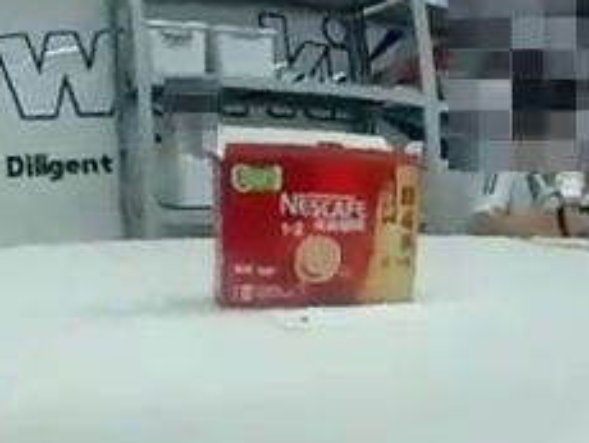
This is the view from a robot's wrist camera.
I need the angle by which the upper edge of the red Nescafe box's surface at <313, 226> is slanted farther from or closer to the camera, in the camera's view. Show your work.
Normal (right, down, forward): (0.34, 0.12, -0.93)
Result: 8 deg closer to the camera
